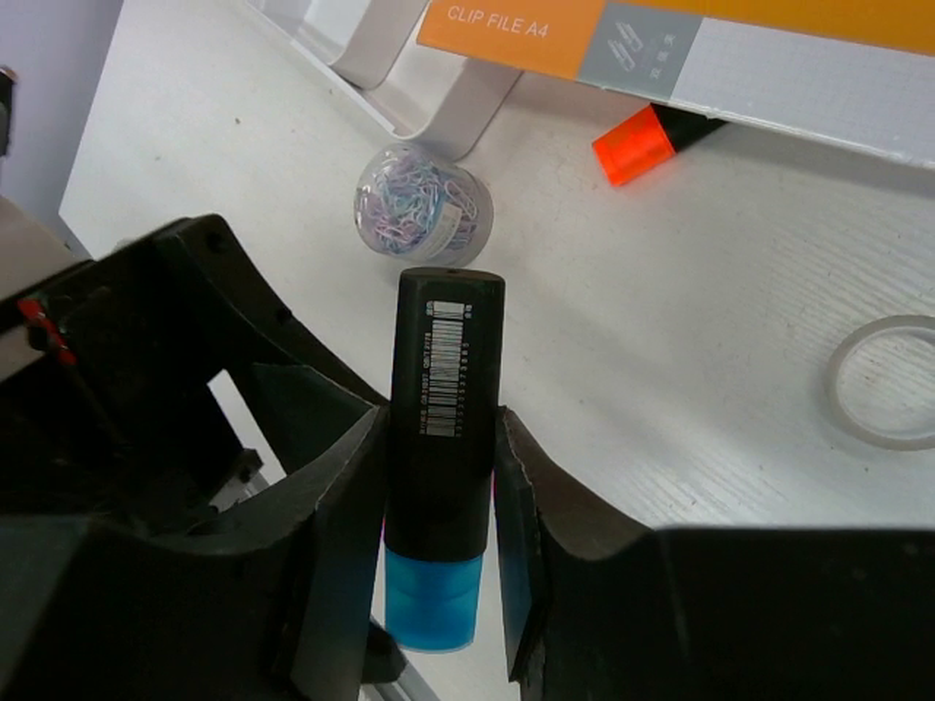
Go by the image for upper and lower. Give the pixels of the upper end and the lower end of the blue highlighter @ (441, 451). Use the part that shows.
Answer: (449, 269) and (432, 651)
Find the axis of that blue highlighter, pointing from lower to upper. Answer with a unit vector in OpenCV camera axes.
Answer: [0.05, -0.96, -0.27]
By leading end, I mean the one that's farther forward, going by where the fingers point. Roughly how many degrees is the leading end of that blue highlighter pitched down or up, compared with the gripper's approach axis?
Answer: 55 deg up.
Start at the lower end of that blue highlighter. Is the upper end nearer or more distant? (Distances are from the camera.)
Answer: Nearer.
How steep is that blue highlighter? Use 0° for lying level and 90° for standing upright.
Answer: 13 deg.
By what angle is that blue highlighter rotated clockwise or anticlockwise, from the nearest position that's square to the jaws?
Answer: 3 deg clockwise.
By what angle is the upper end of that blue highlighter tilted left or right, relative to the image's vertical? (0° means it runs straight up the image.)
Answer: 2 deg right.
